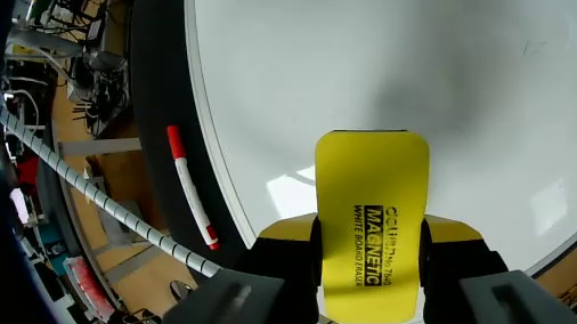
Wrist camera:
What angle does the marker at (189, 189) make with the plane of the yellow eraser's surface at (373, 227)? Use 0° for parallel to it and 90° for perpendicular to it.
3 deg
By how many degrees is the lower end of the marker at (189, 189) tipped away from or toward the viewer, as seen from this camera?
Away by 1 deg
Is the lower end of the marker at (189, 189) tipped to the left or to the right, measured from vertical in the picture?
Right
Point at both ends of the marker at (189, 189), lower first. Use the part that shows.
(215, 249) and (171, 125)
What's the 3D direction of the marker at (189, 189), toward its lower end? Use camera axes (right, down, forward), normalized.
(0.34, 0.94, 0.03)
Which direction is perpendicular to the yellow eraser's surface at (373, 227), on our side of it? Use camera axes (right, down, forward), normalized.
(-0.34, 0.10, -0.93)
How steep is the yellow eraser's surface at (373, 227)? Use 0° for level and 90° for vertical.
3 deg
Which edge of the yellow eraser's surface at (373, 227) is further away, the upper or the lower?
Lower
